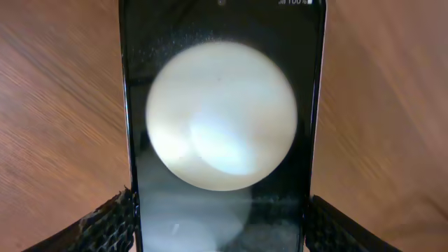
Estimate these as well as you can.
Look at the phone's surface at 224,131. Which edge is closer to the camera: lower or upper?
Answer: Upper.
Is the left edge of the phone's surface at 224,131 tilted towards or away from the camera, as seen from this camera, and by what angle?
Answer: 0 deg.
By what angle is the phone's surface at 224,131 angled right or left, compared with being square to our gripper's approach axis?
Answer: 0 deg.
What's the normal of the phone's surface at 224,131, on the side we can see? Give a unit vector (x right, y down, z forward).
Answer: x=-0.01, y=0.17, z=-0.99
